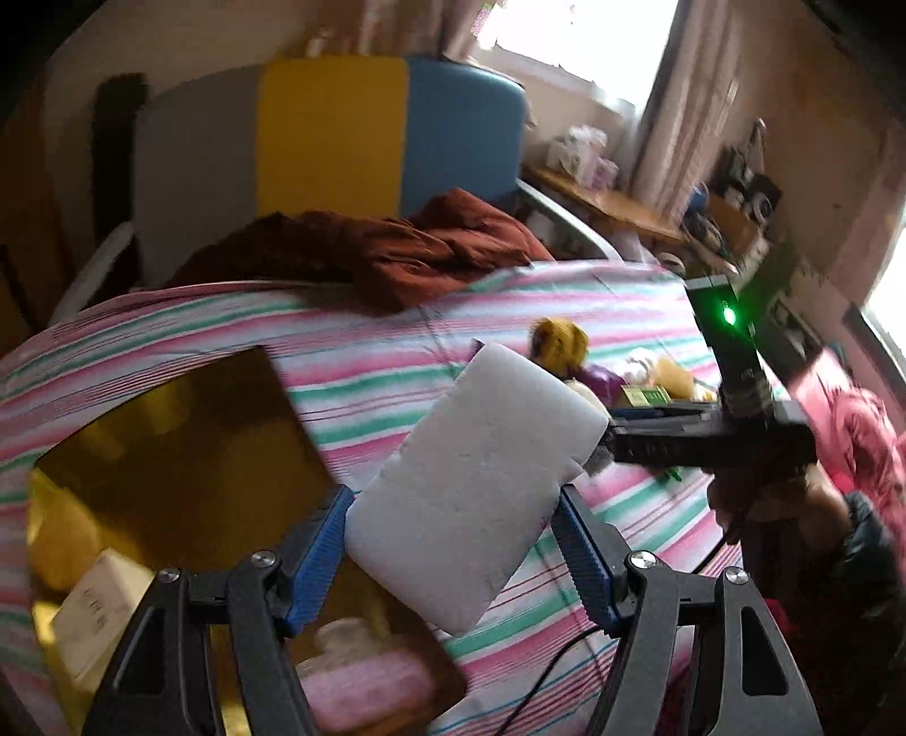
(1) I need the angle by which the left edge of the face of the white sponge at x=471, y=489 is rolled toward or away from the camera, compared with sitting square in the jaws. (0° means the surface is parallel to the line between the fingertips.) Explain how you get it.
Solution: Normal (right, down, forward): x=-0.03, y=-0.41, z=-0.91
Line between the fingertips: x=1.00, y=0.01, z=0.02
Result: 3° away from the camera.
